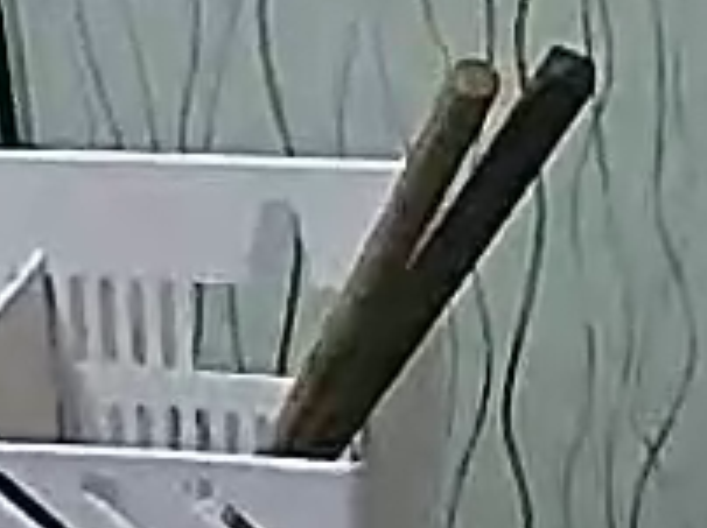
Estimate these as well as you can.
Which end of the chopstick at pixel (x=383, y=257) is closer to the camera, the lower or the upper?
upper

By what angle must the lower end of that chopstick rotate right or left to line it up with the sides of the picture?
turn it 28° right

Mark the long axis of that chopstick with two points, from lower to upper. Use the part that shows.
(x=277, y=452) and (x=487, y=62)

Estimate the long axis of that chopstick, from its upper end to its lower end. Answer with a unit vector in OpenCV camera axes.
(-0.33, 0.62, 0.71)

